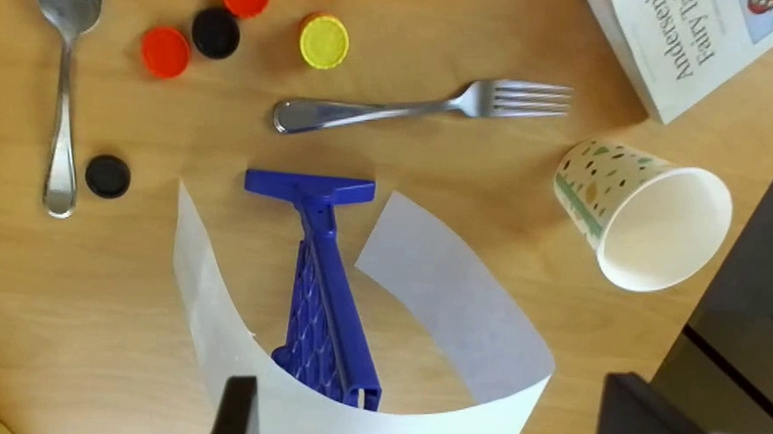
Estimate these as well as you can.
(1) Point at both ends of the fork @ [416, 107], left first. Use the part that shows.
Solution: [273, 121] and [572, 92]
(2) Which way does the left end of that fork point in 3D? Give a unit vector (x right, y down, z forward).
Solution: x=-0.98, y=0.09, z=-0.17
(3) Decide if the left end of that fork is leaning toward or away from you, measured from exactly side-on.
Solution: toward me
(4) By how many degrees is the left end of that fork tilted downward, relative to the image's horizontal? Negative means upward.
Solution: 6
